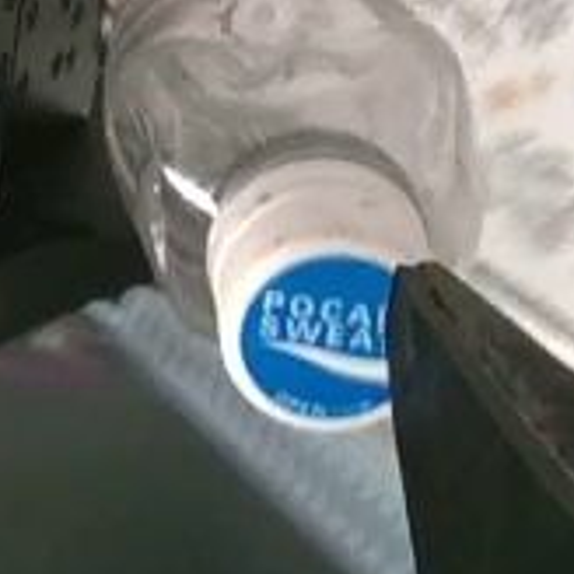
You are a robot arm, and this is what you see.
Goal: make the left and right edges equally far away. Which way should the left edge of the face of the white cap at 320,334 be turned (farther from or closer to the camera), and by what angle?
Turn it farther from the camera by 2°

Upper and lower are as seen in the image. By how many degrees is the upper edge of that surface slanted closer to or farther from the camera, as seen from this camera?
Closer to the camera by 26°

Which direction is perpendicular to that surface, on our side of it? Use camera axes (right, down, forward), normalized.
(0.01, 0.41, -0.91)

